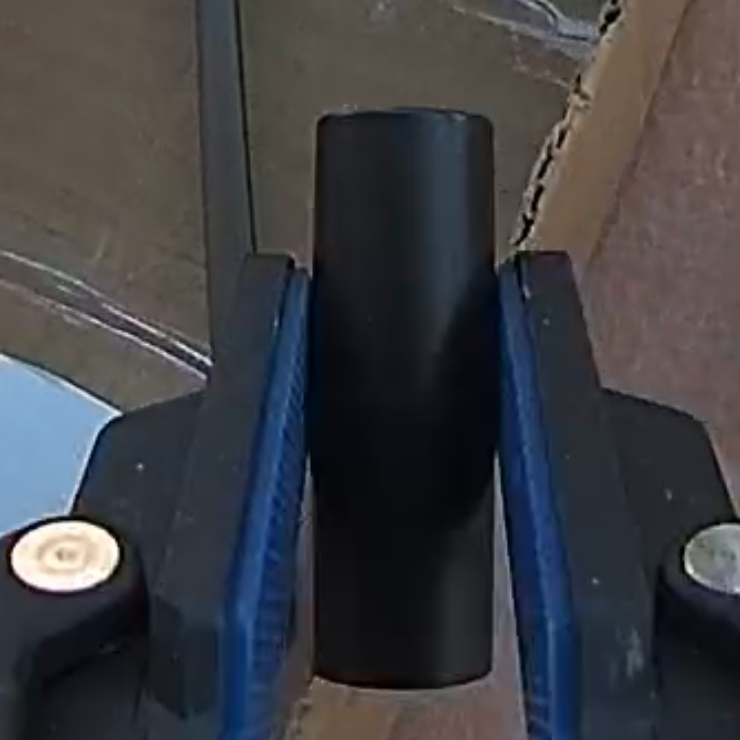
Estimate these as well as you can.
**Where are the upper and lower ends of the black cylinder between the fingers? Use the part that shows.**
x=400, y=109 and x=402, y=694

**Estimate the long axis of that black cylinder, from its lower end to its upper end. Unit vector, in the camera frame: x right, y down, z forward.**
(0.00, -1.00, -0.08)

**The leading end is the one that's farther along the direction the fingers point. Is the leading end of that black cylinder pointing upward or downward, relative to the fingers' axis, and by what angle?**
62° upward

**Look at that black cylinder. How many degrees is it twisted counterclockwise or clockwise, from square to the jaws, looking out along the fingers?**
0°

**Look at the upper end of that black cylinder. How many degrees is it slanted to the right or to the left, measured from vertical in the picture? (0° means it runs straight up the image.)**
0°

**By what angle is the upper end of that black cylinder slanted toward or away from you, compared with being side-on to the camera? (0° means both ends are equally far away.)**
6° toward me

